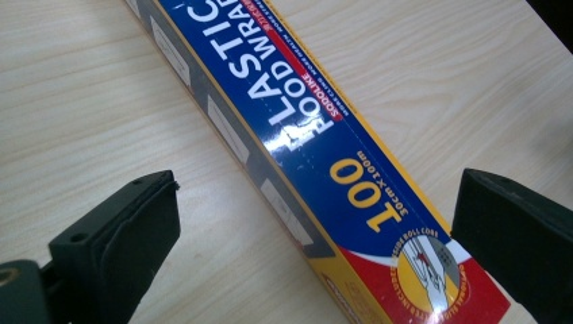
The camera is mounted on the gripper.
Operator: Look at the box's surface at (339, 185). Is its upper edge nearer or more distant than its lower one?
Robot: More distant
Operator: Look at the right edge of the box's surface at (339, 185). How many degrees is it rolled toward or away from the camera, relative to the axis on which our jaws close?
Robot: 13° away from the camera
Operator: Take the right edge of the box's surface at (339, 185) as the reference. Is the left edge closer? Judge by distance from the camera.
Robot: Yep
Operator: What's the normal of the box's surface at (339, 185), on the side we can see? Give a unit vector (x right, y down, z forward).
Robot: x=0.22, y=-0.30, z=-0.93
